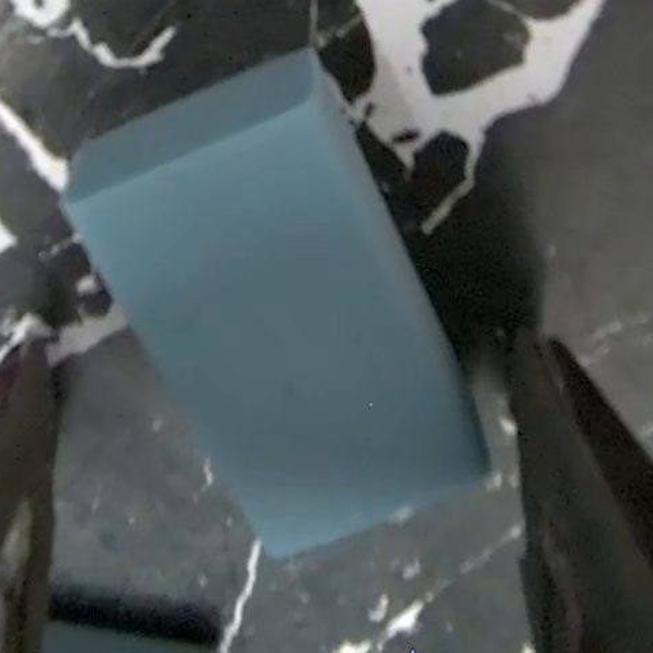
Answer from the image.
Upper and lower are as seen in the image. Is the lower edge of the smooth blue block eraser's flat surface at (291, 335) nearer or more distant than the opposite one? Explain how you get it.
Normal (right, down, forward): x=0.04, y=0.67, z=-0.74
Result: more distant
